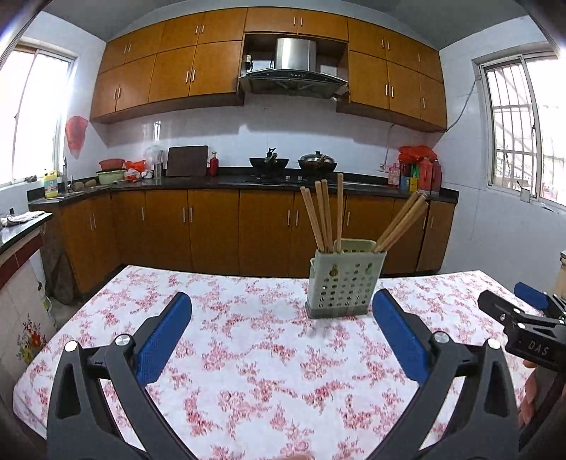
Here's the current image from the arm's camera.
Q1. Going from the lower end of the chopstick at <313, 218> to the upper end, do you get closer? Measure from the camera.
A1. yes

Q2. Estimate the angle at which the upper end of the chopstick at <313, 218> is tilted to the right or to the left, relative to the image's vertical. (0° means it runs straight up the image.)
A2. left by 15 deg

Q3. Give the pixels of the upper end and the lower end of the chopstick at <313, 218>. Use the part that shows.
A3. <303, 185> and <322, 252>

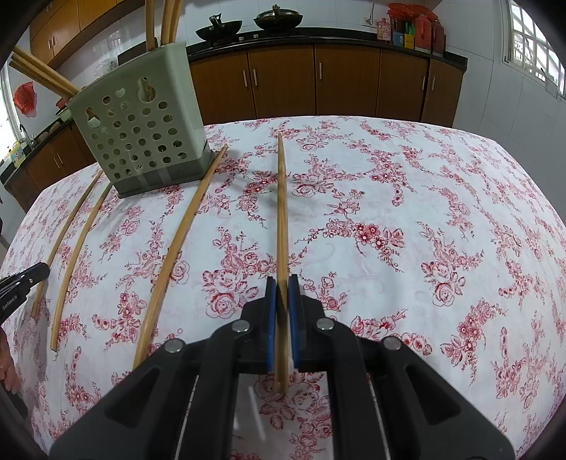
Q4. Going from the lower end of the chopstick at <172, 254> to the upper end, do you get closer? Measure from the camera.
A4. no

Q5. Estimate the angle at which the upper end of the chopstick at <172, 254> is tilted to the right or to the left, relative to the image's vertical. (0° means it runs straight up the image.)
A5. right by 21 deg

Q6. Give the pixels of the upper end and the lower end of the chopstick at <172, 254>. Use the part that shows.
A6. <226, 145> and <137, 370>

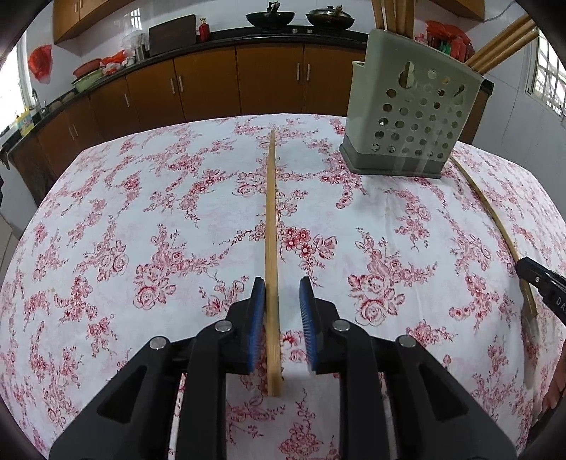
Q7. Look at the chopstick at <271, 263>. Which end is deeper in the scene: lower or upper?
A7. upper

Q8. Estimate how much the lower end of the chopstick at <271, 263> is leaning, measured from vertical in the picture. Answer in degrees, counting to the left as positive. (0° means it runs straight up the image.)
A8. -1

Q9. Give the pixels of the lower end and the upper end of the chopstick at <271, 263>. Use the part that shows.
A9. <275, 396> and <270, 129>

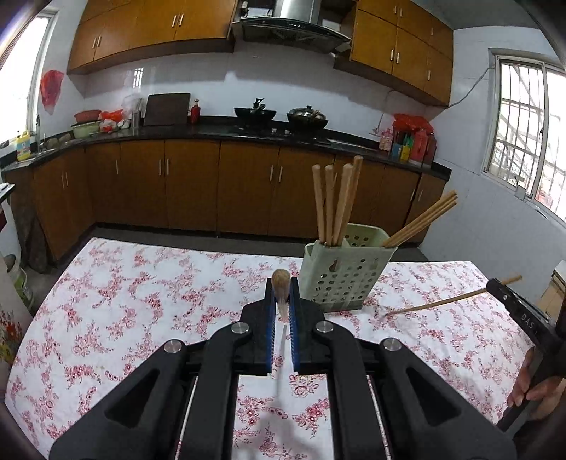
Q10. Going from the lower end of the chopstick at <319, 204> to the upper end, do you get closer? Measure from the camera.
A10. yes

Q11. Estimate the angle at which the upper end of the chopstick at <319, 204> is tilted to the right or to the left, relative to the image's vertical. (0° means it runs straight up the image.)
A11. left by 5 deg

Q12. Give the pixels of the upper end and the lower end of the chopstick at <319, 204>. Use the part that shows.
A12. <315, 164> and <322, 244>

